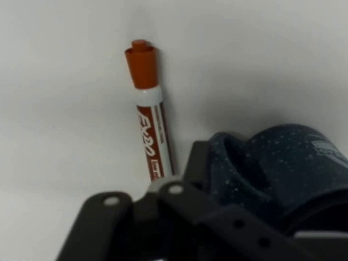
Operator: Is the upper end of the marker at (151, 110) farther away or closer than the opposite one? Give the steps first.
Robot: Ends: upper (139, 39); lower (162, 179)
Axis, lower to upper (right, down, forward): x=-0.13, y=-0.89, z=-0.44
Result: closer
